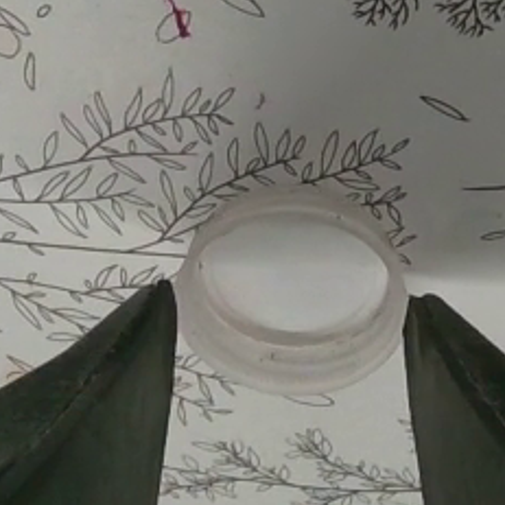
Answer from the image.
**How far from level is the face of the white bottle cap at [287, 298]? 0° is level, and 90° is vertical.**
0 degrees

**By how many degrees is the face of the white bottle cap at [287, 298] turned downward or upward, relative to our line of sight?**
downward by 39 degrees

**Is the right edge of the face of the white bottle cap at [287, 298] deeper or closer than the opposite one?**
closer

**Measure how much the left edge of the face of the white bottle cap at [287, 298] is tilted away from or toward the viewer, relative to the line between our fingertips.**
away from the viewer by 8 degrees

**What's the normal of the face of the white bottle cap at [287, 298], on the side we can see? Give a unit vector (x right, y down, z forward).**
[-0.19, 0.58, -0.79]

